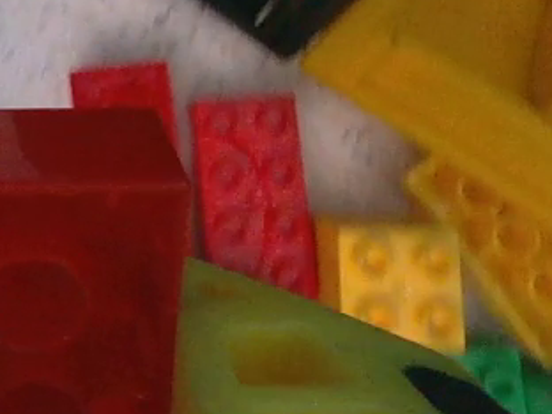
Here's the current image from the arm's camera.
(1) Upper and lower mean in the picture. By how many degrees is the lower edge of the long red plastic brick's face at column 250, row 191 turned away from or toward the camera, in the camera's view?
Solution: away from the camera by 6 deg
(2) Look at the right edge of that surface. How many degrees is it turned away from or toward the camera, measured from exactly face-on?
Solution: away from the camera by 10 deg
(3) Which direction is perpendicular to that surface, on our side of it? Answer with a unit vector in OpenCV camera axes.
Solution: [0.21, 0.12, -0.97]
